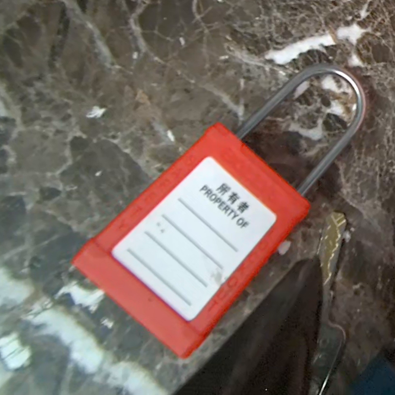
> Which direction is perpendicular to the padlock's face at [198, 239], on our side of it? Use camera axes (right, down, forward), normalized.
(-0.16, -0.08, -0.98)
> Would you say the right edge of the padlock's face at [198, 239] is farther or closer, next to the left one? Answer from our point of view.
Closer.
